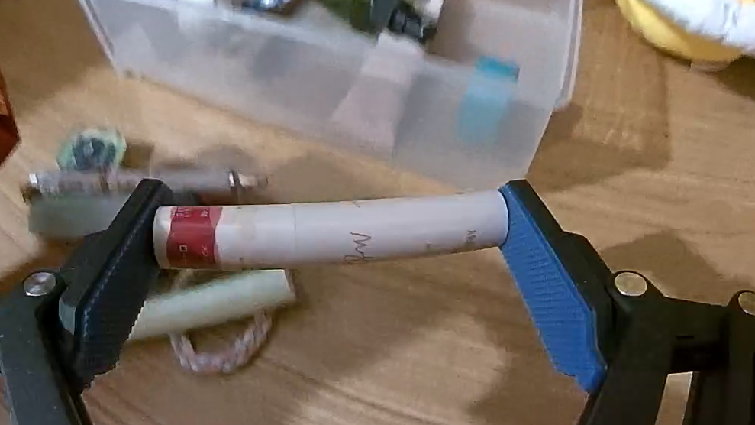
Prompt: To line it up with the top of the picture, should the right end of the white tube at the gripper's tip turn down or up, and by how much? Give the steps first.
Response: Ends: right column 508, row 213; left column 152, row 238
Result: Turn it 4° down

